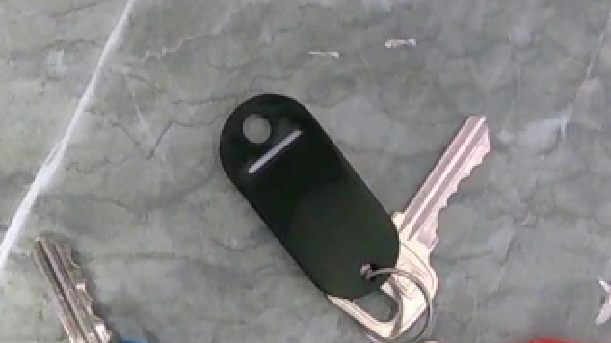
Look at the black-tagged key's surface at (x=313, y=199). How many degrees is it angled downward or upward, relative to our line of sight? 1 degree up
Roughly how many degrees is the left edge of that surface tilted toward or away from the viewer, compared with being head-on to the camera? 13 degrees toward
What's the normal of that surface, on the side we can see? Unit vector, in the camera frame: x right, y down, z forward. x=0.21, y=-0.05, z=-0.98
